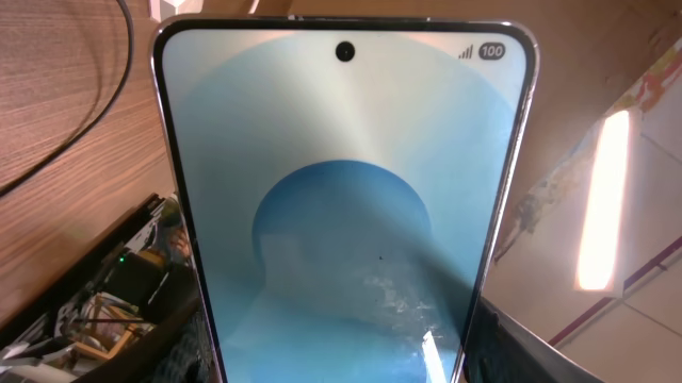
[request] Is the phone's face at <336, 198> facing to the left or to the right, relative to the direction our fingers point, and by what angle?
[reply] 1 degree to the right
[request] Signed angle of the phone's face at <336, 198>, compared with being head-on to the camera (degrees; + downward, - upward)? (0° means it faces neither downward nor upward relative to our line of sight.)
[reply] 26
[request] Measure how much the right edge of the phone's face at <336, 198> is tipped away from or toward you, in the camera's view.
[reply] 0 degrees
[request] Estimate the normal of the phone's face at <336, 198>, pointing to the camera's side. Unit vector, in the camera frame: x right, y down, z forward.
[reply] x=0.01, y=0.42, z=-0.91
